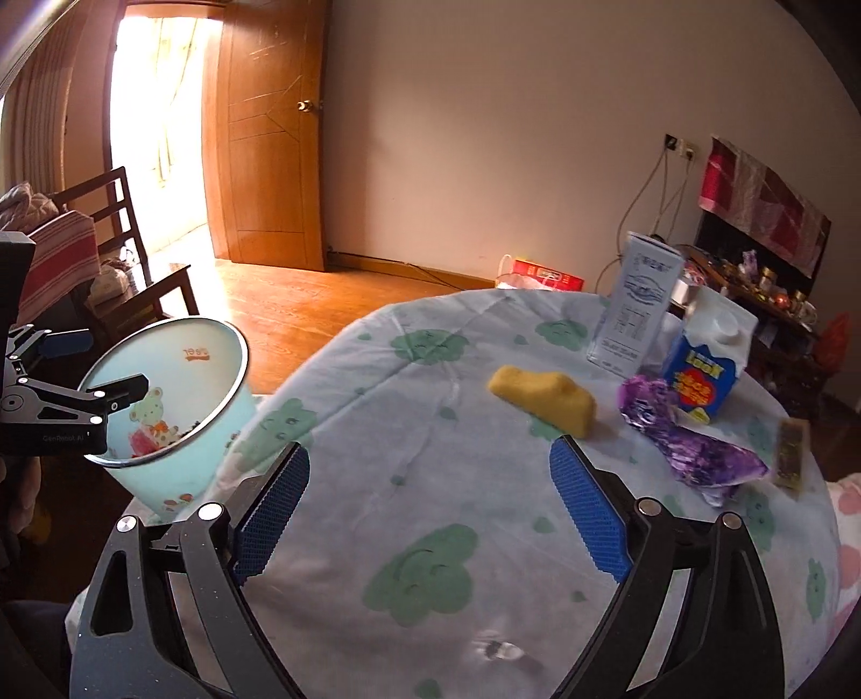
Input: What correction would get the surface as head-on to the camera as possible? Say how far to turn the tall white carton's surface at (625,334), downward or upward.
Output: Turn it 25 degrees up.
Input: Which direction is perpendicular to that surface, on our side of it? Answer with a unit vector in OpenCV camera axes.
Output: [-0.54, 0.45, -0.71]
